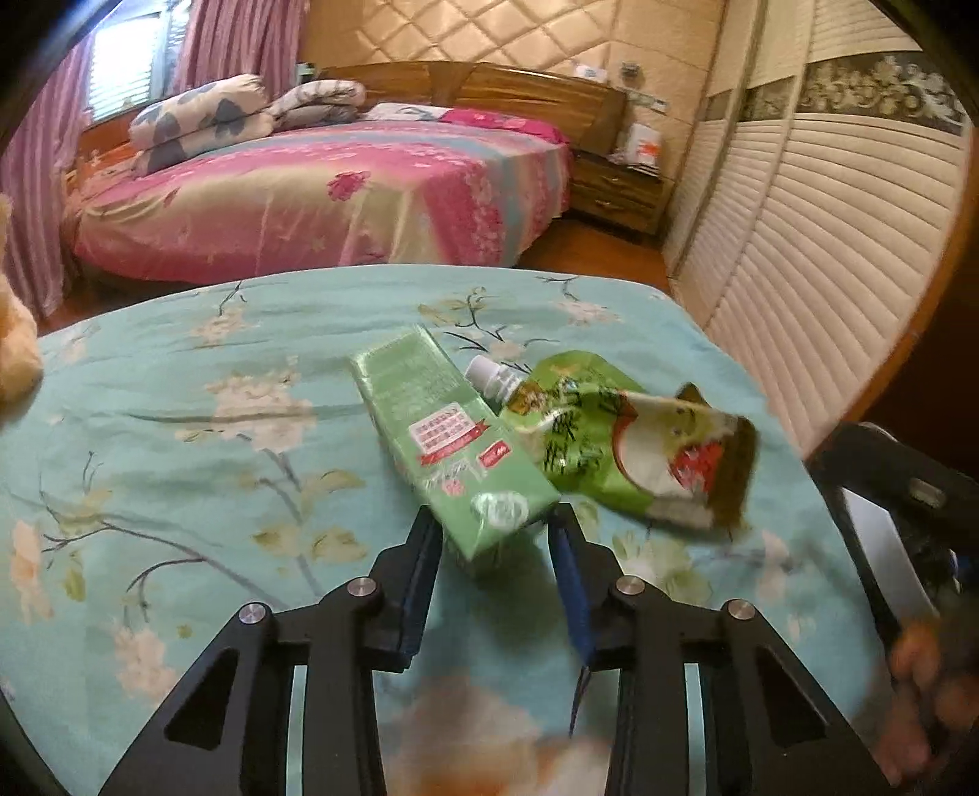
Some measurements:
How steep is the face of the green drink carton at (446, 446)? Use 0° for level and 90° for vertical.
11°
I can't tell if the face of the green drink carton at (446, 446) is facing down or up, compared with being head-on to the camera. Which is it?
up
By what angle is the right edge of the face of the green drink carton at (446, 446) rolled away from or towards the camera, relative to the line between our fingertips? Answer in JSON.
{"direction": "none", "degrees": 0}
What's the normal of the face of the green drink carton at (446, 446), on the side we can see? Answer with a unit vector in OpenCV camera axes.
(-0.01, -0.61, -0.79)
